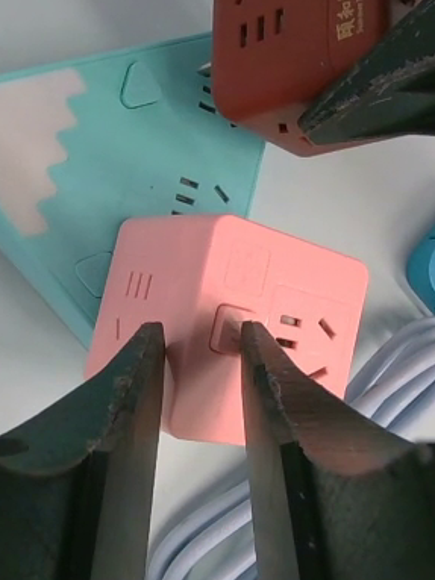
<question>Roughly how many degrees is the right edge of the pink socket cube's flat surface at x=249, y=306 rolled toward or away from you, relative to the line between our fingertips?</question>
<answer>31 degrees away from me</answer>
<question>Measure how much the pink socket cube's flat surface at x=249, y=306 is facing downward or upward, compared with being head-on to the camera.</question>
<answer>4 degrees downward</answer>
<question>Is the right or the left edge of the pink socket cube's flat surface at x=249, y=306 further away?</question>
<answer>The right edge</answer>
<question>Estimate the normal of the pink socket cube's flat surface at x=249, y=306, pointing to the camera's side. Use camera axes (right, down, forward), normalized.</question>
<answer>[0.53, 0.04, -0.84]</answer>
